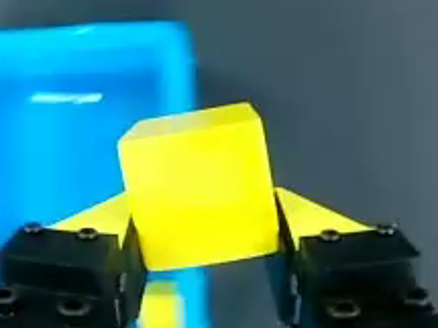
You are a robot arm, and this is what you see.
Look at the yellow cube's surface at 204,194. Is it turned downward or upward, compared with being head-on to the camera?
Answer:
down
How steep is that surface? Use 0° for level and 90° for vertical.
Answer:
14°
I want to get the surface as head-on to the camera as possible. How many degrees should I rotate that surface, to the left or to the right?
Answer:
turn it 1° left
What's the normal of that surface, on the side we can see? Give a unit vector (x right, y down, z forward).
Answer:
[0.05, 0.26, -0.97]
